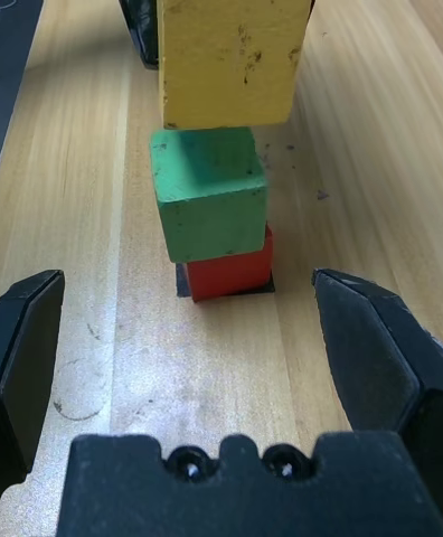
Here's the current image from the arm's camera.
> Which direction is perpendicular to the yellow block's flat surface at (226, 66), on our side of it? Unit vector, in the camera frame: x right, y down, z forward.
x=0.17, y=0.66, z=-0.74
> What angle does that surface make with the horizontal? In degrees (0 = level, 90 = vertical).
75°
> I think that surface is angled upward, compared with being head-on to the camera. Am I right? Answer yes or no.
no
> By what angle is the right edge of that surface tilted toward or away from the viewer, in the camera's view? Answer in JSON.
{"direction": "away", "degrees": 11}
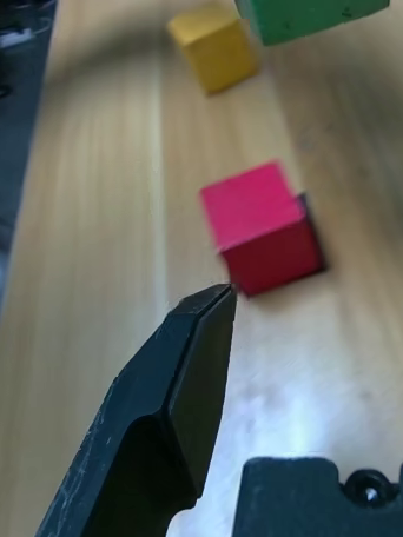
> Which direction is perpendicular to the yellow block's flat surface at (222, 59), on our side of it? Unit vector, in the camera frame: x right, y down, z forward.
x=0.34, y=0.66, z=-0.68
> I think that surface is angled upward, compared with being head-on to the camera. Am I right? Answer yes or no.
no
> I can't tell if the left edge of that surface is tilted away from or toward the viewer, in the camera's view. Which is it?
toward
